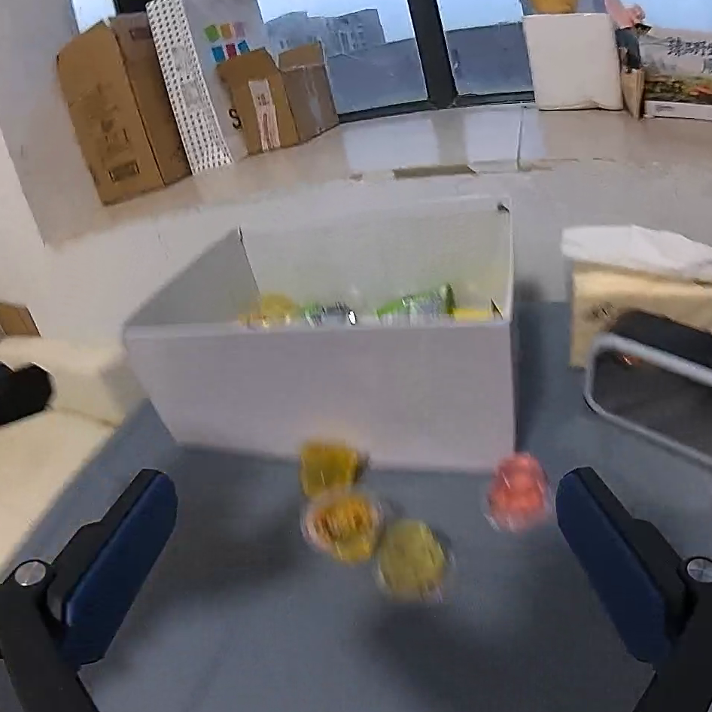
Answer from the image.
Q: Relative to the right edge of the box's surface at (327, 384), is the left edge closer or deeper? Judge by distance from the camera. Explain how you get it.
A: Normal (right, down, forward): [-0.28, 0.61, -0.74]
Result: Deeper.
